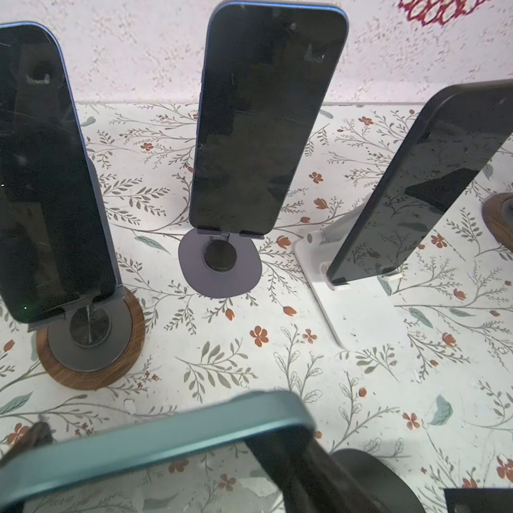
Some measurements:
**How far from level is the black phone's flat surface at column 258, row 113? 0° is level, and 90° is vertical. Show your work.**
Normal (right, down, forward): x=0.06, y=0.75, z=-0.66
Up: x=0.27, y=-0.54, z=-0.80
Result: 82°

